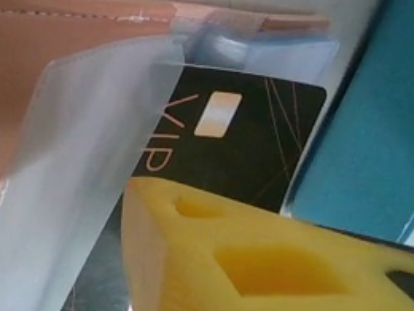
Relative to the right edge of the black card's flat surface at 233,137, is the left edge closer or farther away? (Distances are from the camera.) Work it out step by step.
Normal (right, down, forward): [0.53, 0.57, -0.63]
Result: Closer.
